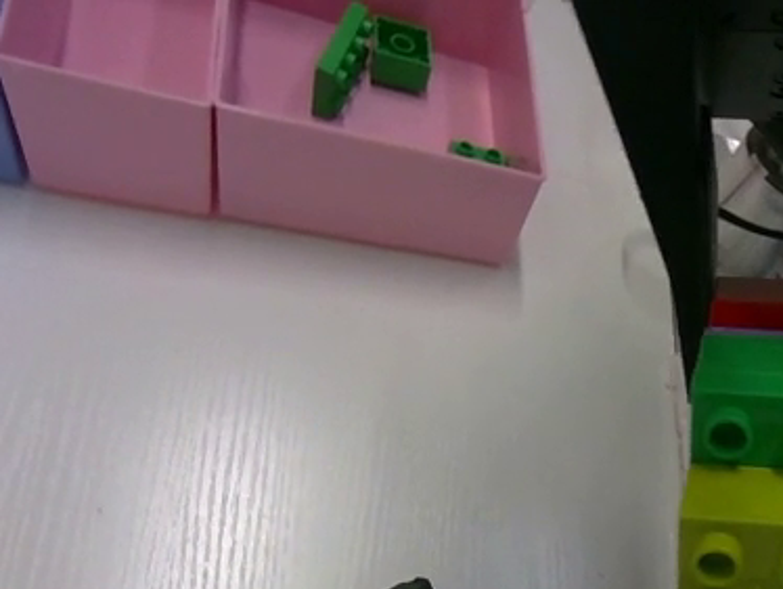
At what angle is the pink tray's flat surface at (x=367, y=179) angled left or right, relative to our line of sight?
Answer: left by 3 deg
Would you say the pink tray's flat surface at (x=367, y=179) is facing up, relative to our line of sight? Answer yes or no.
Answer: no
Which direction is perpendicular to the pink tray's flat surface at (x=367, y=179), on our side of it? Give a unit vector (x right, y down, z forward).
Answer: x=-0.01, y=0.79, z=-0.61
